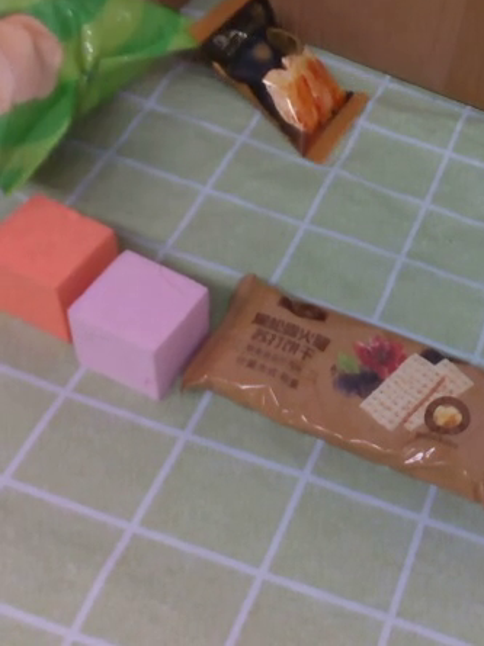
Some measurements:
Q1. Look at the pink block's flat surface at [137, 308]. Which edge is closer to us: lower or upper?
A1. Lower

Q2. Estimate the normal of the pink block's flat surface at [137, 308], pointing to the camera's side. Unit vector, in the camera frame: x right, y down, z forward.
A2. x=0.01, y=-0.59, z=-0.81

